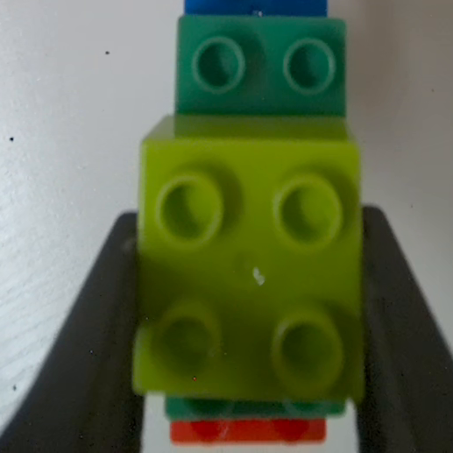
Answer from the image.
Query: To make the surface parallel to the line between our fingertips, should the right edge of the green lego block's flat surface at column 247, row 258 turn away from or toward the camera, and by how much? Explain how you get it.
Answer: Normal (right, down, forward): (-0.04, 0.31, -0.95)
Line between the fingertips: (1.00, 0.01, -0.01)
Result: turn it 1 degree away from the camera
